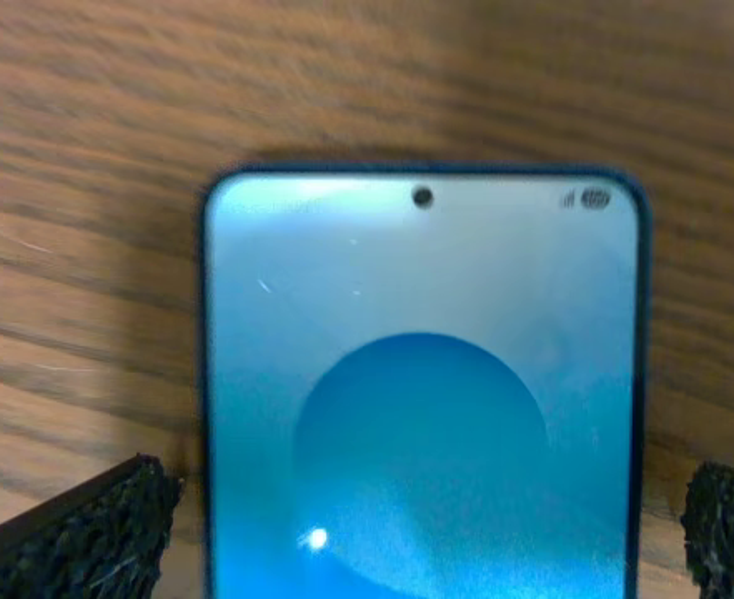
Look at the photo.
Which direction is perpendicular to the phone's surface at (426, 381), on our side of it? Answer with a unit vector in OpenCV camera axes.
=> x=-0.11, y=0.03, z=-0.99
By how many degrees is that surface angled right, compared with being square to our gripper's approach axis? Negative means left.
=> 1
